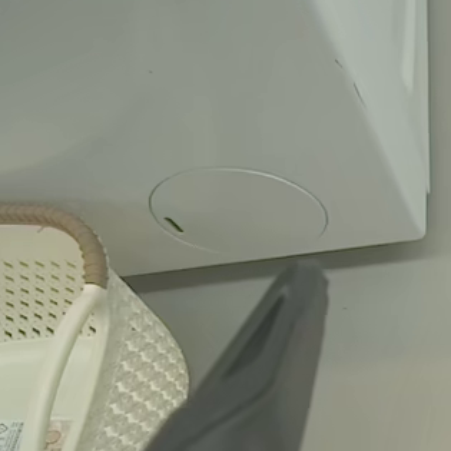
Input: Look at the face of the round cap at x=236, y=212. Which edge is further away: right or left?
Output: Left.
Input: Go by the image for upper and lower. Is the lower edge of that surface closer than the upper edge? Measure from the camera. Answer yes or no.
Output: No.
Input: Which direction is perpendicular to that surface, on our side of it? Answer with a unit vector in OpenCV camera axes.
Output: (-0.12, 0.87, -0.48)
